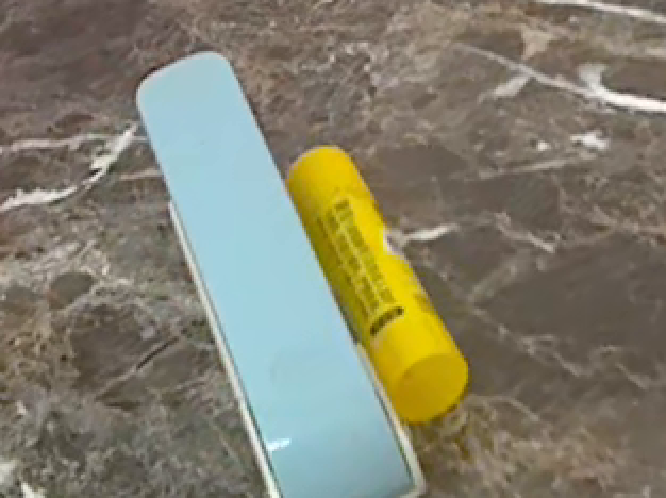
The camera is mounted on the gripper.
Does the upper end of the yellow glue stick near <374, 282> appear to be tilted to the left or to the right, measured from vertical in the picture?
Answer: Left.
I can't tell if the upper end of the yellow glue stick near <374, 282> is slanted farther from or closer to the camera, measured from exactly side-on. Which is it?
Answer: Farther.
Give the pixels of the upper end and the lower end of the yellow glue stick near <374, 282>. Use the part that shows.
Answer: <310, 152> and <440, 416>
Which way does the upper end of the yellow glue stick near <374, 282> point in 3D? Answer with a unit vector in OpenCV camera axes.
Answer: x=-0.34, y=-0.65, z=0.68
